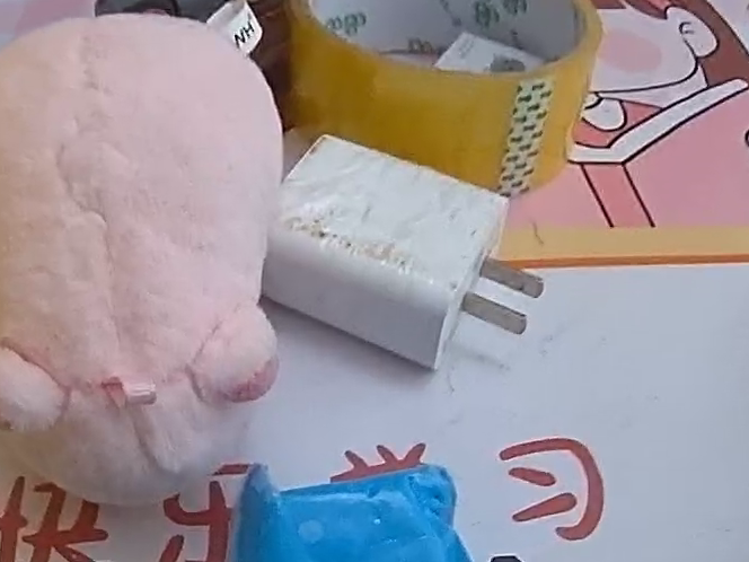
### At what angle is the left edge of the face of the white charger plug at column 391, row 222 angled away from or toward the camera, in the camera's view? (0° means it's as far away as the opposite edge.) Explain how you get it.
Normal (right, down, forward): x=0.08, y=-0.65, z=-0.76
Result: toward the camera by 8 degrees

